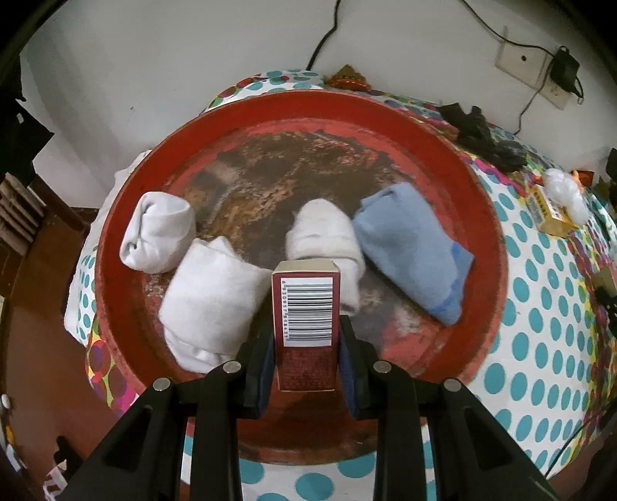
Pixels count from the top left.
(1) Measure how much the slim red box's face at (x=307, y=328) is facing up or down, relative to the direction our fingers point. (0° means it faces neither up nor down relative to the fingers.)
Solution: 8° up
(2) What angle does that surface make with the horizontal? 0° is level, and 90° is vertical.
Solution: 33°
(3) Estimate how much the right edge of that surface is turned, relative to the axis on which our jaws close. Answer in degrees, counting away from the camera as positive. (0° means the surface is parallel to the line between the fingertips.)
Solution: -4
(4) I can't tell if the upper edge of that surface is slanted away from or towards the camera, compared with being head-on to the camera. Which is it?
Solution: towards
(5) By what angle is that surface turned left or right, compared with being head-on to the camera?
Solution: 3° left
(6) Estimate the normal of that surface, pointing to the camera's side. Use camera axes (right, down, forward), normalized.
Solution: x=-0.05, y=0.08, z=-1.00
